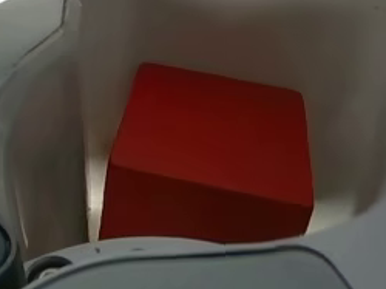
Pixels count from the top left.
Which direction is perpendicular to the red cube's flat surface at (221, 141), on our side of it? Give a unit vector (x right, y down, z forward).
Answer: [0.14, -0.75, -0.65]
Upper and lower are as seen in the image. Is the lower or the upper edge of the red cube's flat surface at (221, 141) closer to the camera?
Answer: Lower.
